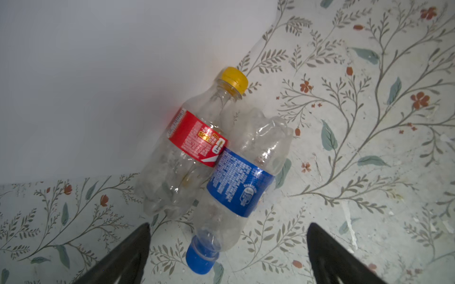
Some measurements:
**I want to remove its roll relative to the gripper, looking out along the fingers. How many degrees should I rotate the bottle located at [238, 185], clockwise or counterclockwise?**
Turn it CCW by 32°.

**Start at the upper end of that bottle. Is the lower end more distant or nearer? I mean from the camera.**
More distant.

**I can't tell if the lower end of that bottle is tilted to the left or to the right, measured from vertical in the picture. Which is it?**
Left.

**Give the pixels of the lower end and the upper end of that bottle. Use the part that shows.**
[190, 268] and [277, 115]

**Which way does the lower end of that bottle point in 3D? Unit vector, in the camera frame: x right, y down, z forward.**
(-0.50, 0.86, 0.08)

